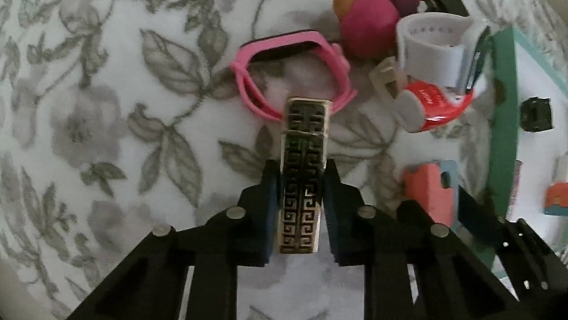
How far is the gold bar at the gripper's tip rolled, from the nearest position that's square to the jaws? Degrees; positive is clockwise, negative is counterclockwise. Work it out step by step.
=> Ends: upper (309, 98); lower (295, 254)
Axis, lower to upper (right, down, forward): x=0.08, y=-0.97, z=-0.22
Fingers: x=0.04, y=-0.47, z=0.88
Result: 5
